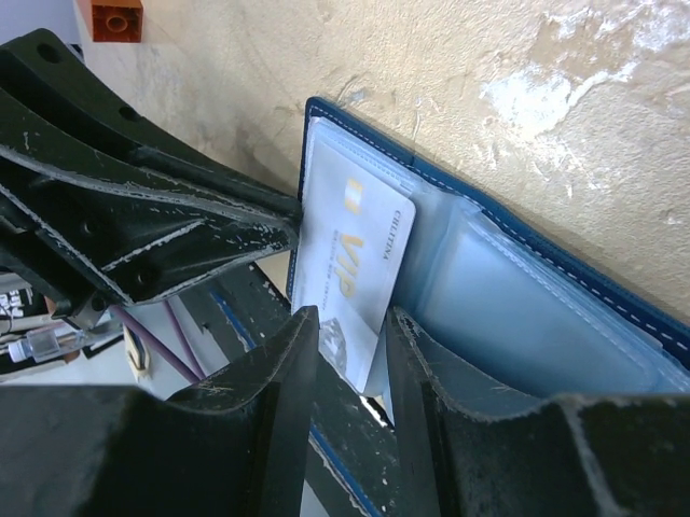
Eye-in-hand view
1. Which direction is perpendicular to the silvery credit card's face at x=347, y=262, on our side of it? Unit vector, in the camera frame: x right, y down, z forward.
(-0.81, 0.23, -0.54)
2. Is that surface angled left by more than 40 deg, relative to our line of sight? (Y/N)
Y
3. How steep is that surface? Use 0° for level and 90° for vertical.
2 deg.
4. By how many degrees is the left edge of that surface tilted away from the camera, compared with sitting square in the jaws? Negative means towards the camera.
53
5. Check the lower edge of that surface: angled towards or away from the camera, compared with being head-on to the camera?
Away.
